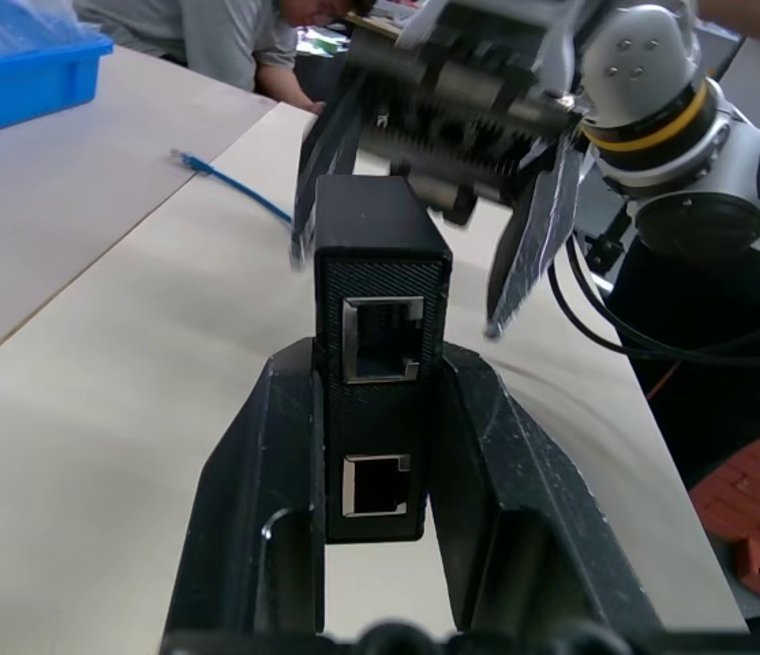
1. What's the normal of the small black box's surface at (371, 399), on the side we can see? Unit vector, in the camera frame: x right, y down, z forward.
x=0.16, y=0.30, z=-0.94
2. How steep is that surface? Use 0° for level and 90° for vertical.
70 degrees.
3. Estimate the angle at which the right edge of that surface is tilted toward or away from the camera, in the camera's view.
Away by 9 degrees.
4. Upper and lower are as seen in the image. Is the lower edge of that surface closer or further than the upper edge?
Further.
